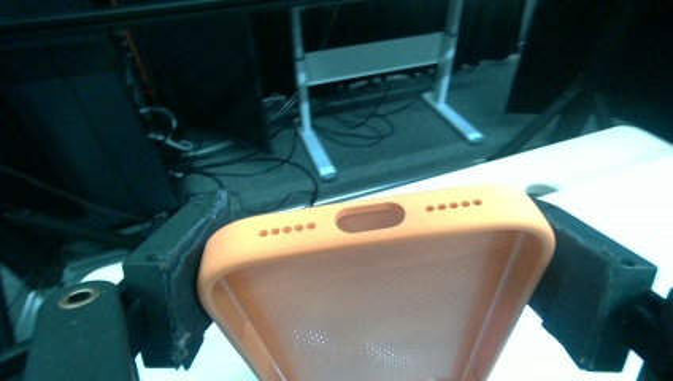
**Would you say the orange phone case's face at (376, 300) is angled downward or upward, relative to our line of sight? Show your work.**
Normal (right, down, forward): [0.06, 0.66, -0.74]
Result: down

